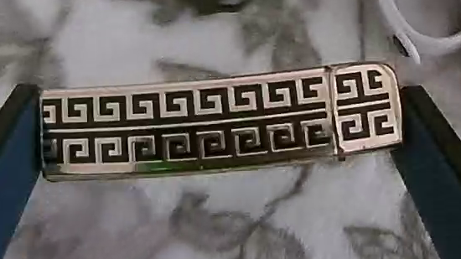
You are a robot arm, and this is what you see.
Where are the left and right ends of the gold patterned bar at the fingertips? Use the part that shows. 39,134 and 400,102
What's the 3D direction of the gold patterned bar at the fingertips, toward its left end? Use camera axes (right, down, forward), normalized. [-1.00, 0.09, 0.00]
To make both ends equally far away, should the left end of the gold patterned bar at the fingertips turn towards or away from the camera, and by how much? Turn it 1° towards the camera.
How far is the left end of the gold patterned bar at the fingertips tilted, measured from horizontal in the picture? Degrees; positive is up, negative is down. -5
